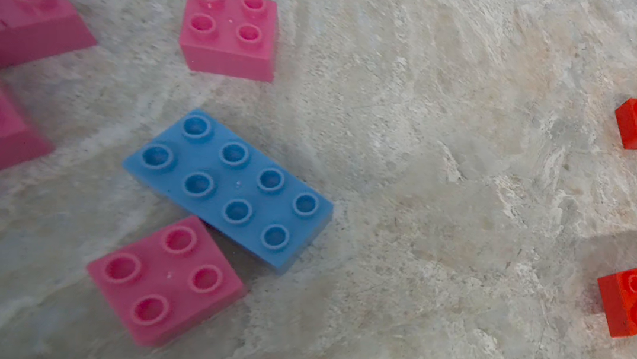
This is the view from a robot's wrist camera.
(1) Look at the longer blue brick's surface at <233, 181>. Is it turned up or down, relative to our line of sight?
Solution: Up
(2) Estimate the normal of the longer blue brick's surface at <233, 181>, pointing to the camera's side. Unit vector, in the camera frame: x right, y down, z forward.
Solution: [0.02, -0.37, -0.93]
